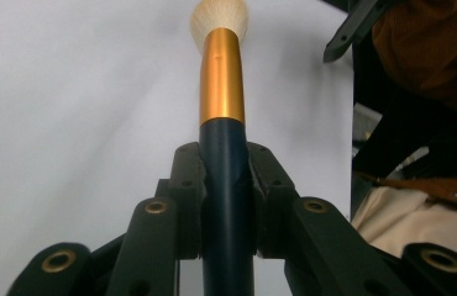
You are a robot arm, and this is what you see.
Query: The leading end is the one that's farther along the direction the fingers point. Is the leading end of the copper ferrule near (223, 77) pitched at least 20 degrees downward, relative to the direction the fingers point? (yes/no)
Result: no
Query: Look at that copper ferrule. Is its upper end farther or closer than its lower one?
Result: farther
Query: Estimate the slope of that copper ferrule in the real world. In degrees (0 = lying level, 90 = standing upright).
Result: 9 degrees
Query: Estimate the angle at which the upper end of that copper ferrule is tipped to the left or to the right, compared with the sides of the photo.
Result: to the left by 3 degrees
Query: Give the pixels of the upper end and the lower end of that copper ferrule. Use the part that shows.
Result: (220, 27) and (226, 123)
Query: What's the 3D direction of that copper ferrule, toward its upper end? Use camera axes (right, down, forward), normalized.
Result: [-0.05, -0.89, 0.46]
